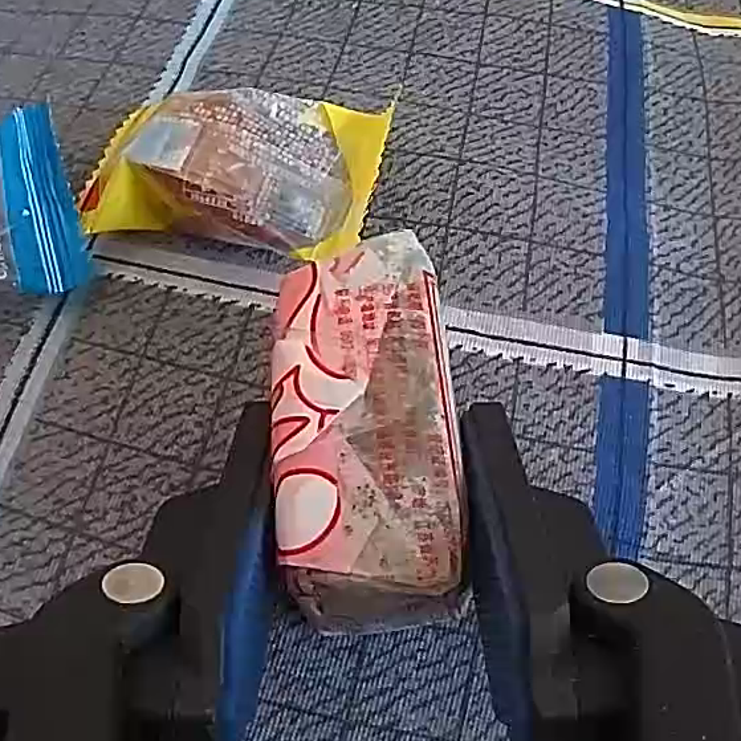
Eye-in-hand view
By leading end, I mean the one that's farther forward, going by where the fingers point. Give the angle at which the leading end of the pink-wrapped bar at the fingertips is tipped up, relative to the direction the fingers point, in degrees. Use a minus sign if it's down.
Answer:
41
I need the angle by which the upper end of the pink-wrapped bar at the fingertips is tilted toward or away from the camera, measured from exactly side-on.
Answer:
away by 20°
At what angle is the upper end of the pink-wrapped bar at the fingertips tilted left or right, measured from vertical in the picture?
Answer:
left by 2°
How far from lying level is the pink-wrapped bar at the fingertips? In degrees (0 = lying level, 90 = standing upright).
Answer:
5°
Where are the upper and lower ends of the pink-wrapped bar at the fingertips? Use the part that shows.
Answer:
column 358, row 233 and column 373, row 629
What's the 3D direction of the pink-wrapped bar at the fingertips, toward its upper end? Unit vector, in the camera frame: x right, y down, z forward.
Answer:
[-0.04, -0.92, 0.40]
